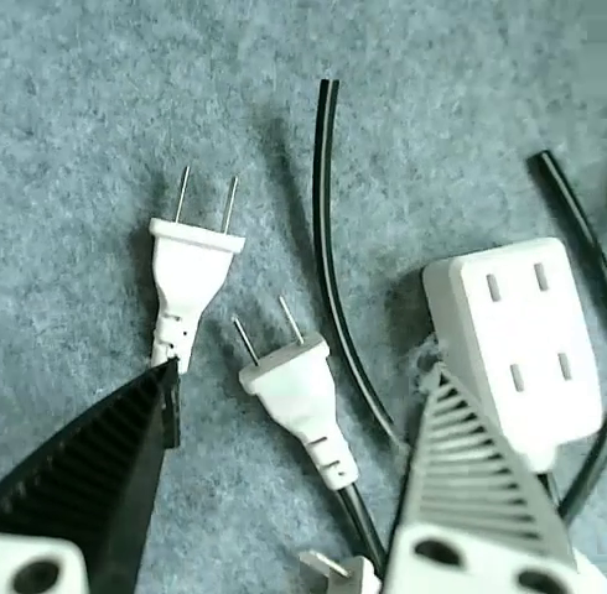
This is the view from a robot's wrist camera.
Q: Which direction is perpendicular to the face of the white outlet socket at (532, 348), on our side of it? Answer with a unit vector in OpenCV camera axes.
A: x=0.13, y=-0.03, z=-0.99
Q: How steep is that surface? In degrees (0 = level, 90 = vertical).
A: 6°
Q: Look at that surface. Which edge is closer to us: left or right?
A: left
